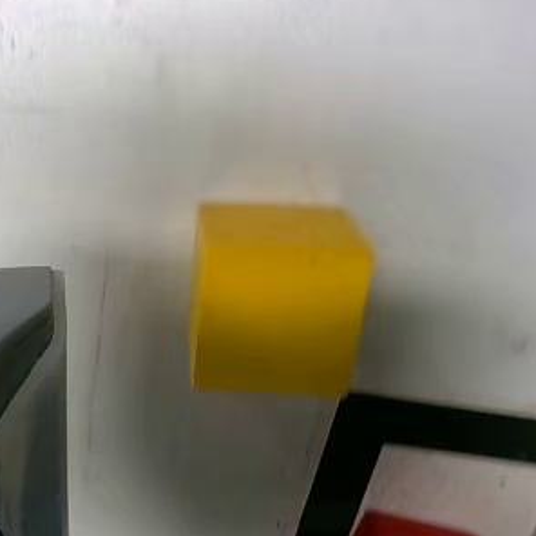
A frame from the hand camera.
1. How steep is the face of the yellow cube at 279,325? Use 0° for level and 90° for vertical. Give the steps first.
Normal (right, down, forward): [0.12, 0.29, -0.95]
Up: [0.13, 0.33, -0.93]
Result: 3 deg
